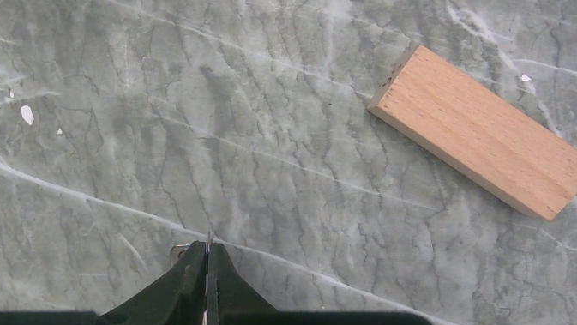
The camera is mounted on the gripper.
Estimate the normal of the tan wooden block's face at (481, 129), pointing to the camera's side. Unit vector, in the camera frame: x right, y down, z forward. [0.08, 0.08, -0.99]
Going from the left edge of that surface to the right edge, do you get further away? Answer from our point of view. yes
